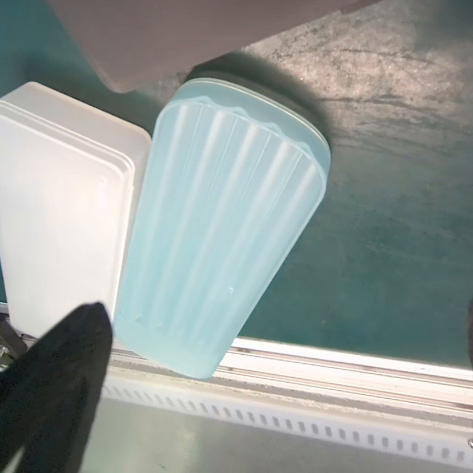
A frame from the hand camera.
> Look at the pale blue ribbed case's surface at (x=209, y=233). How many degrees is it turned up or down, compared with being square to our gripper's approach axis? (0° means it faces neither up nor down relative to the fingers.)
down by 5°
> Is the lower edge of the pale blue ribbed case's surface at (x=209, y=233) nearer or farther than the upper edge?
farther
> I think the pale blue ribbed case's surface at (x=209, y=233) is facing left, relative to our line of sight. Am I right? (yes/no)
yes
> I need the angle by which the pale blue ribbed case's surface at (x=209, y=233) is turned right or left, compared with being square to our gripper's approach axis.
left by 12°
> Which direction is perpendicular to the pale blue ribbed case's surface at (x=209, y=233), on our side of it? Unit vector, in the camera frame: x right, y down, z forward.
(-0.31, 0.72, -0.63)
